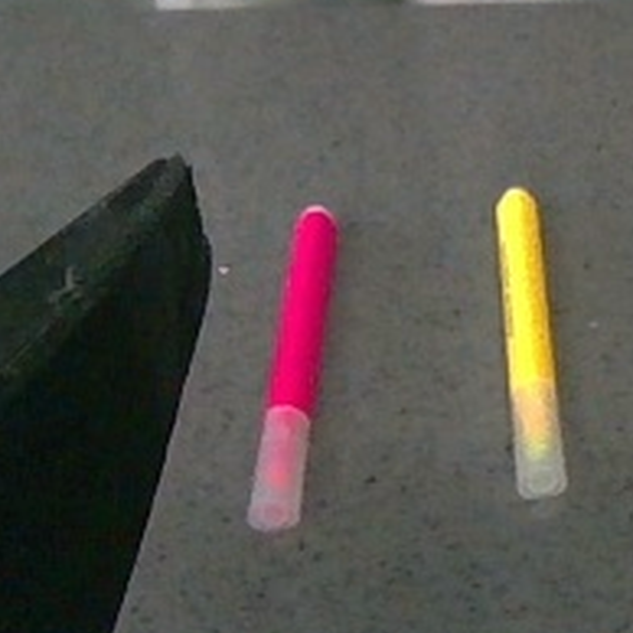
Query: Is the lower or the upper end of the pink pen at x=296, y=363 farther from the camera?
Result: The upper end.
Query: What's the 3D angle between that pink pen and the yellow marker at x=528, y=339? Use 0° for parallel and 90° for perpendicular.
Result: 4°.
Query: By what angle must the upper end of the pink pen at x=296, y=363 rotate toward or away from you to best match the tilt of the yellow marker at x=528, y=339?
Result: Turn it away from me by 2°.
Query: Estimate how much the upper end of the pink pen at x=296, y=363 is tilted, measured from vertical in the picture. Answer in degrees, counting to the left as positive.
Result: -9
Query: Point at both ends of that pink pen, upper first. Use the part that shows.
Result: x=321, y=207 and x=269, y=530
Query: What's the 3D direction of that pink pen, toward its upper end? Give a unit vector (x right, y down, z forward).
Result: x=0.10, y=-0.77, z=0.63
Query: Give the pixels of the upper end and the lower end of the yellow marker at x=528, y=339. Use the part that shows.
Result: x=514, y=190 and x=543, y=497
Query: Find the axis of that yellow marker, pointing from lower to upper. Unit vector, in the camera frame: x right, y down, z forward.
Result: x=0.04, y=-0.75, z=0.66
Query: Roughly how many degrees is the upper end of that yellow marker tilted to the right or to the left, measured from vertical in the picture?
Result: To the left by 5°.
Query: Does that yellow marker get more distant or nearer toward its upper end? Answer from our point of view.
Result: More distant.
